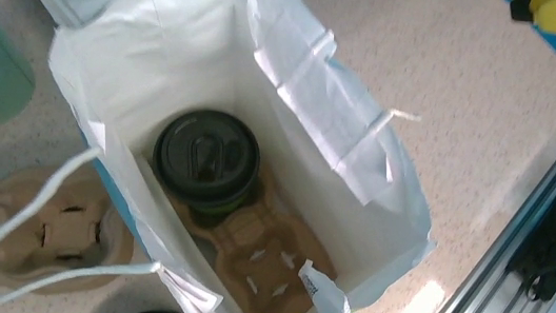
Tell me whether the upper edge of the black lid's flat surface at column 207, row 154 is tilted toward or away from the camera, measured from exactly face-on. away from the camera
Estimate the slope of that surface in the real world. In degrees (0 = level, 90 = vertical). 1 degree
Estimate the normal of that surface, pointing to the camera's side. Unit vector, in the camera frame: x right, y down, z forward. [0.13, -0.33, -0.93]
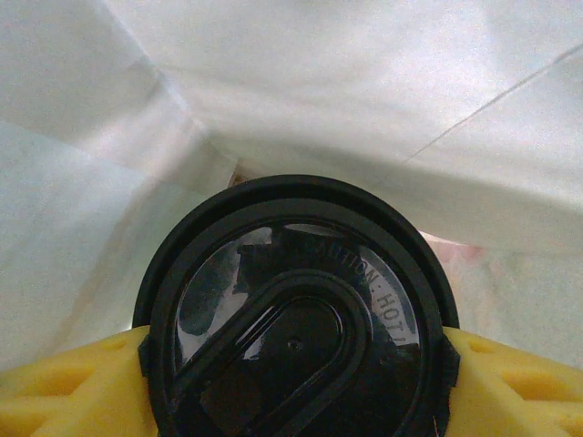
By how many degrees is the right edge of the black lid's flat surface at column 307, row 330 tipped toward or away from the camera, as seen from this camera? away from the camera by 3 degrees
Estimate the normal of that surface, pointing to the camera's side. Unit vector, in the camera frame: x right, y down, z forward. [0.01, -0.17, -0.99]
